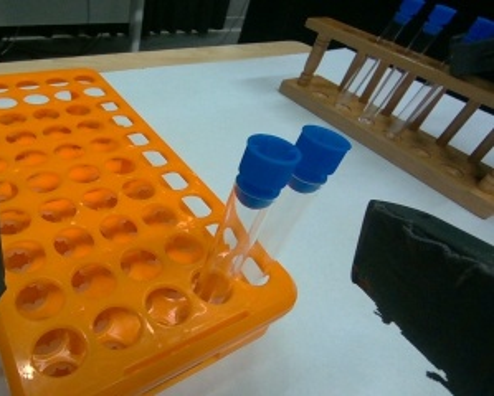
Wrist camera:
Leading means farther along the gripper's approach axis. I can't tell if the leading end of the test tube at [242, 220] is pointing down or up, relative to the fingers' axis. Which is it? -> Down.
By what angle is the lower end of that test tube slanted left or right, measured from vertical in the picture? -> Left by 25°.
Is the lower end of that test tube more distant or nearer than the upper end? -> More distant.
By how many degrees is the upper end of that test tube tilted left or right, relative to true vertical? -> 0°.
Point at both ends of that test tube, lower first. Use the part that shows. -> [205, 300] and [279, 138]
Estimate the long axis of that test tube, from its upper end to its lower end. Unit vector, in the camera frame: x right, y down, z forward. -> (-0.27, 0.64, 0.72)
